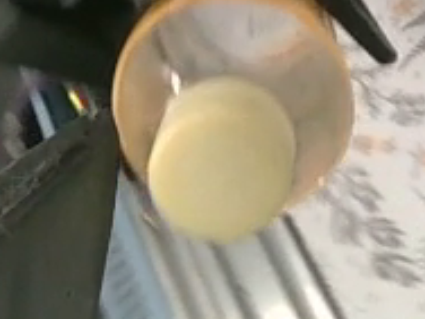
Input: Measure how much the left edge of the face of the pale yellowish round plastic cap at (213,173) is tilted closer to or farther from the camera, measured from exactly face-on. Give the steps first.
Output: Normal (right, down, forward): [-0.04, 0.30, -0.95]
Result: Farther by 2 degrees.
